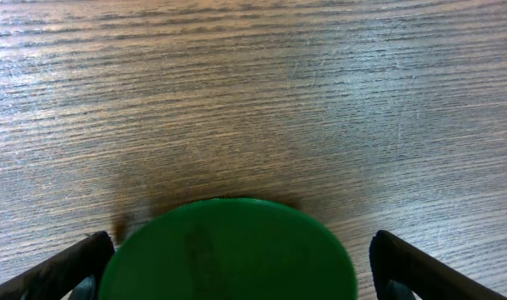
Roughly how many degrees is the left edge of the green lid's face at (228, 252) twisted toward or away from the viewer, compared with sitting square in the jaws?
8° toward
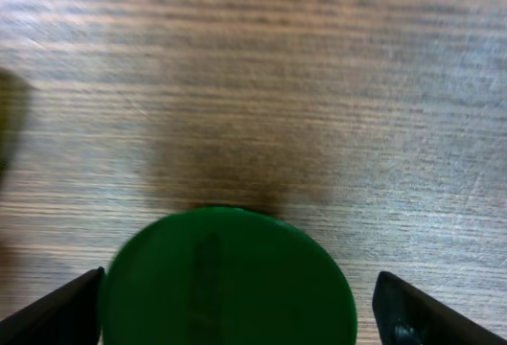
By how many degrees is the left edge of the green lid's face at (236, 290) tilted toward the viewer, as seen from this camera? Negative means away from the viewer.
0
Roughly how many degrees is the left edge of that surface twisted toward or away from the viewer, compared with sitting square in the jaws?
1° toward
